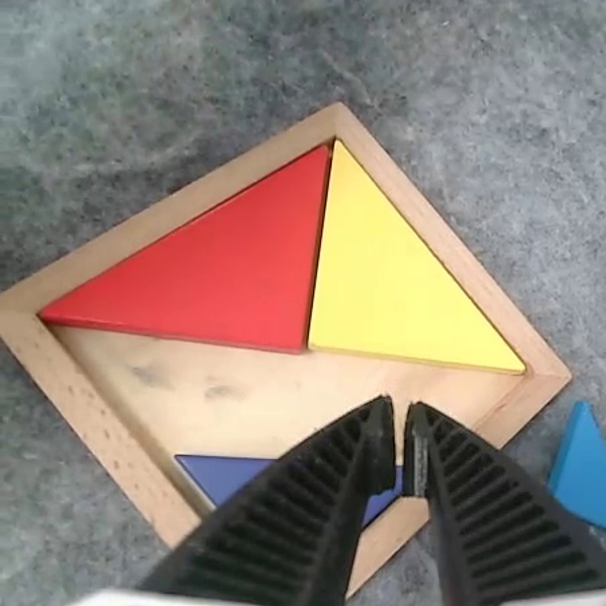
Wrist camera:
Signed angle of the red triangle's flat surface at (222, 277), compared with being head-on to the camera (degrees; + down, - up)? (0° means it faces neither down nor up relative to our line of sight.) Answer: -19
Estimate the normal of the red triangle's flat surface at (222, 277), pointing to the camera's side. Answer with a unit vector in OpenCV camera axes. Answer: x=0.05, y=-0.29, z=-0.95
